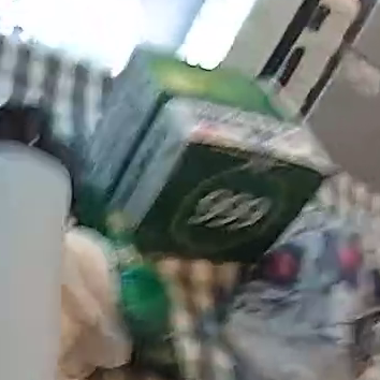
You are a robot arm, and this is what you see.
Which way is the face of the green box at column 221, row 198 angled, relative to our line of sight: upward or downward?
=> Downward
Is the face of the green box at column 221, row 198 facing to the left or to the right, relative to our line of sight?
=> To the right
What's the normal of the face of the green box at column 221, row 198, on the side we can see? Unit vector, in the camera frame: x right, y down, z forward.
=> x=0.32, y=0.68, z=-0.66
